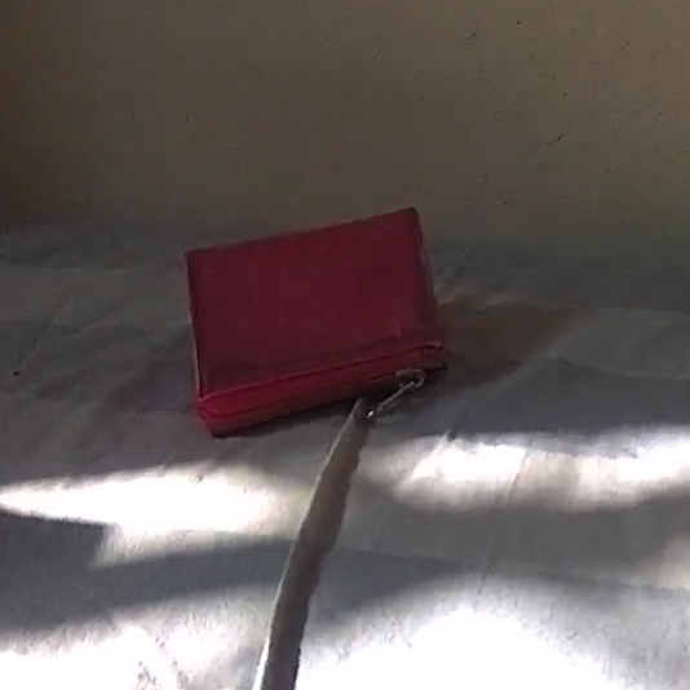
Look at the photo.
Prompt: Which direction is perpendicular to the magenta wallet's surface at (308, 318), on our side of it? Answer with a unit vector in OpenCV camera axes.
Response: (0.05, -0.51, -0.86)

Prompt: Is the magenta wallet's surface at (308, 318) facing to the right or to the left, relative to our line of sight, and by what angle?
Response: right by 1°

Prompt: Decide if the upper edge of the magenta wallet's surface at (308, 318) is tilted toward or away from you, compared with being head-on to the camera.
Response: away

